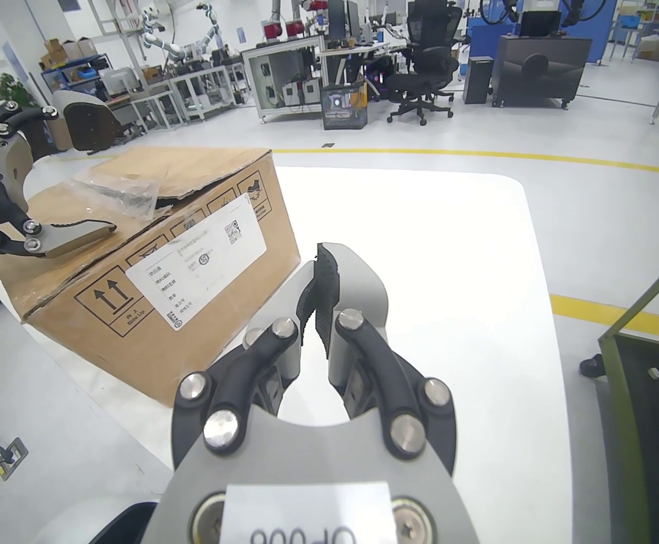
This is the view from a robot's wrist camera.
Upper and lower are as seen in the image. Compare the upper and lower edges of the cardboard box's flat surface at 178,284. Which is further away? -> the lower edge
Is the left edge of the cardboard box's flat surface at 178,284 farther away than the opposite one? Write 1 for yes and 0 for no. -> 0
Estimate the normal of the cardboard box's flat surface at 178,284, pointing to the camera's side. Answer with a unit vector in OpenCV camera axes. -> (0.85, 0.26, -0.45)
